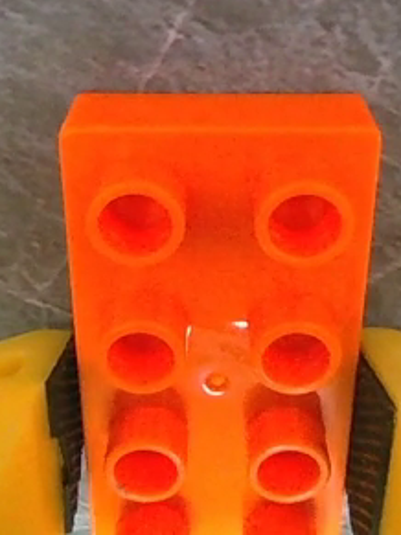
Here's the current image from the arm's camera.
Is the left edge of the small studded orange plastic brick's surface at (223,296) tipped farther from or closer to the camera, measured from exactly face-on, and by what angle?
0°
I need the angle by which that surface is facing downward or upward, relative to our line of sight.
36° down
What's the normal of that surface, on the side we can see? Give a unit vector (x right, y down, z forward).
[-0.03, 0.56, -0.83]
